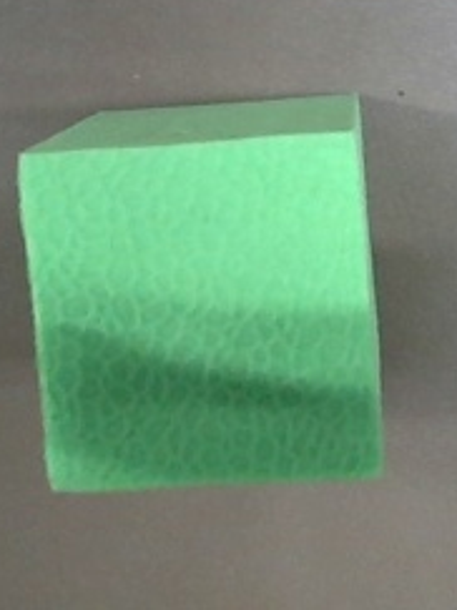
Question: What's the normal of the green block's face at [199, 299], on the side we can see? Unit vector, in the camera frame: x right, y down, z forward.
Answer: [-0.12, 0.31, -0.94]

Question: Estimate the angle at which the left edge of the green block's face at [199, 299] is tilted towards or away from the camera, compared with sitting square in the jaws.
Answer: 5 degrees away.

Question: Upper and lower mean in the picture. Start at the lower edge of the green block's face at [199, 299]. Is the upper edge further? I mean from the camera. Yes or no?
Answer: No.

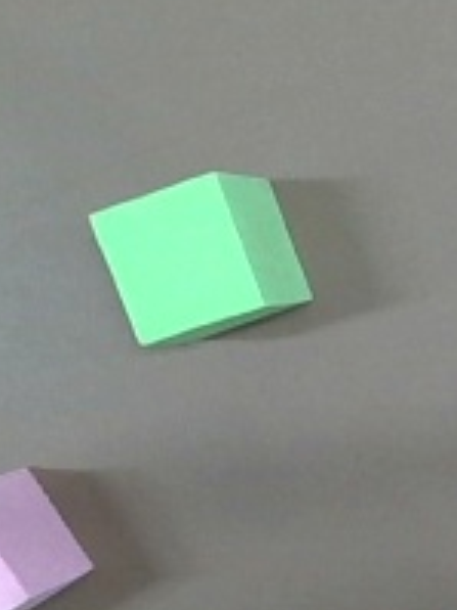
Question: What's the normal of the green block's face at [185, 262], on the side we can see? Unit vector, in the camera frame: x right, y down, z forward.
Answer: [-0.41, 0.09, -0.91]

